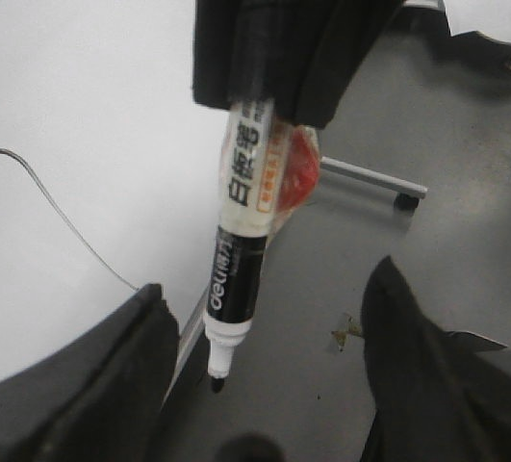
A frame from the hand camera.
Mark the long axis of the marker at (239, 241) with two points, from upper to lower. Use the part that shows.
(261, 98) and (216, 392)
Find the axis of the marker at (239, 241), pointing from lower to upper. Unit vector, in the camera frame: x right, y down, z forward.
x=0.15, y=-0.90, z=-0.40
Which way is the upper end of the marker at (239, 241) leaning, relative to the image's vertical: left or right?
Right.
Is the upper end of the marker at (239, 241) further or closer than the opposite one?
Closer.
